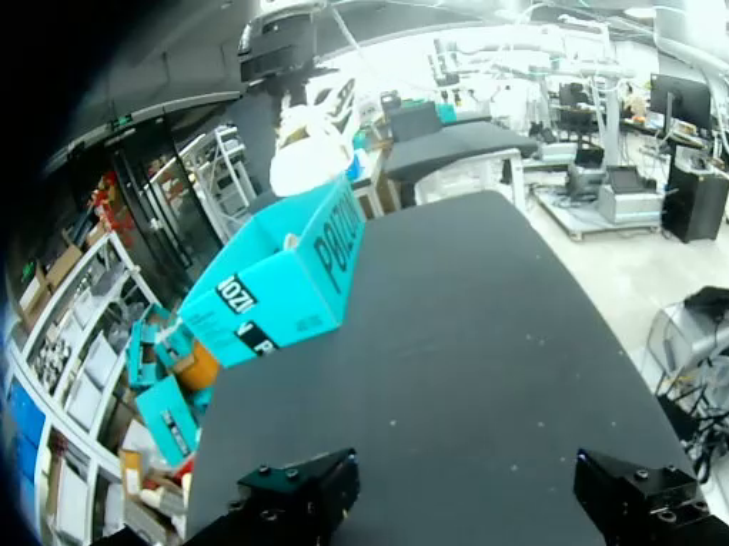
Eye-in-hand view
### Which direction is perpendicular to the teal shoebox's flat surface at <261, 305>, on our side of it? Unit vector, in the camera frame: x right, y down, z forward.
(-0.05, 0.53, -0.84)

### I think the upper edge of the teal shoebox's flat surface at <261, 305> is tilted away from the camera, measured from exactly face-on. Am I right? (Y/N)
N

